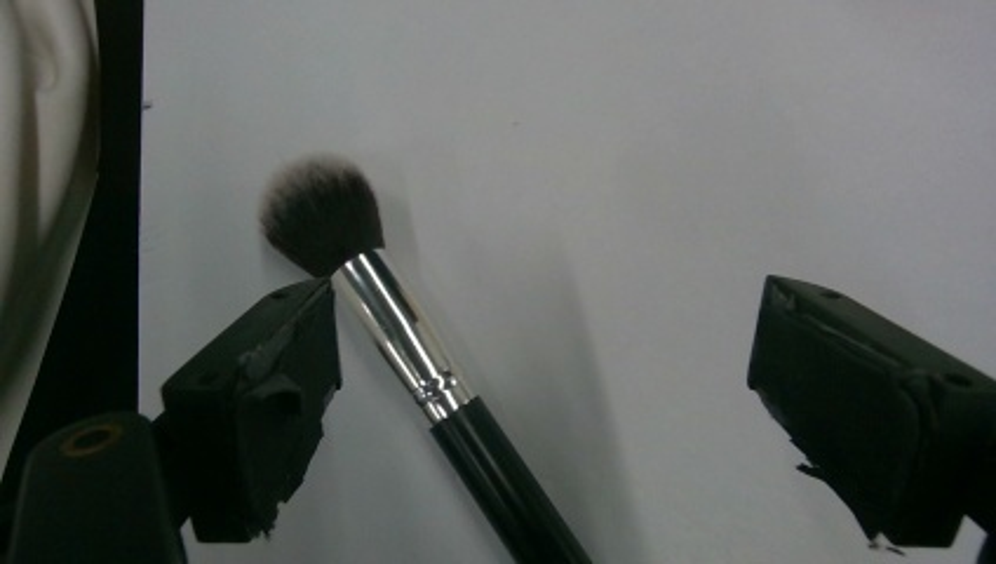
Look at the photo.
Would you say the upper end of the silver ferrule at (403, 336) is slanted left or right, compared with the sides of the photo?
Left.
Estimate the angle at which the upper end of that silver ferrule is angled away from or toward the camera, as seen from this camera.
8 degrees away from the camera.
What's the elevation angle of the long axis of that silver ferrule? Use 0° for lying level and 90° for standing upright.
5 degrees.
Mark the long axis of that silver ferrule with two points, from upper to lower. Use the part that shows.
(351, 260) and (454, 412)
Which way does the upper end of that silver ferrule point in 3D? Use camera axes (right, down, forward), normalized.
[-0.58, -0.81, 0.12]
